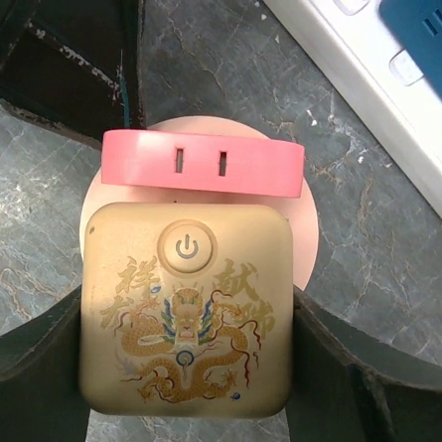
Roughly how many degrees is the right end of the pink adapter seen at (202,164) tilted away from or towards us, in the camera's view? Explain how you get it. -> Ends: right (303,171); left (101,157)
Axis, left to right (right, down, forward): x=1.00, y=0.07, z=0.06
Result: away by 1°
